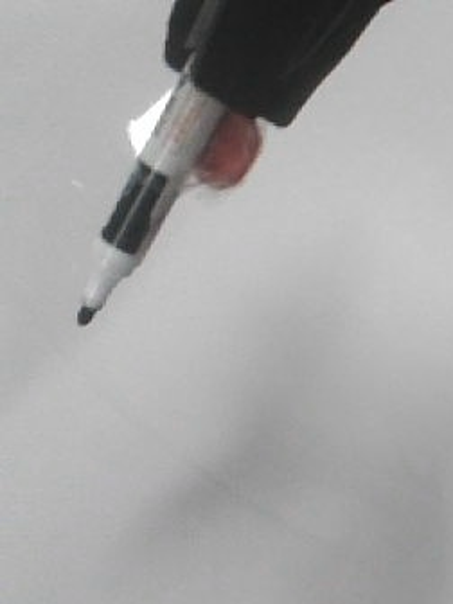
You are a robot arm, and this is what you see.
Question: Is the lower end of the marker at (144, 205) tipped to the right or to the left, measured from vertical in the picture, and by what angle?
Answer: 28 deg to the left

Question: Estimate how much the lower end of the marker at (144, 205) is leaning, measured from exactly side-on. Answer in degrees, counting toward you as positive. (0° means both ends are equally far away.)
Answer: -19

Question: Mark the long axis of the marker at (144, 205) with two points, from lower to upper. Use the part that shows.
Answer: (80, 324) and (207, 86)

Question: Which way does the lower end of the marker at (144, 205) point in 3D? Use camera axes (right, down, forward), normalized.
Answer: (-0.45, 0.82, 0.36)

